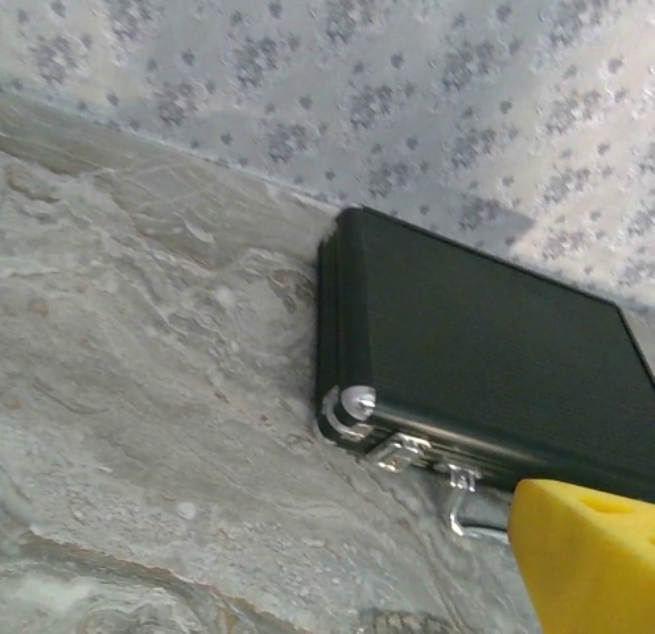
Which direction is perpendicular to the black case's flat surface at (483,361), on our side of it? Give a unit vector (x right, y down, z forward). [0.45, -0.57, -0.68]
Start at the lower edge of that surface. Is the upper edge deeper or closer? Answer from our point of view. Deeper
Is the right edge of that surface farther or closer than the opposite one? Farther
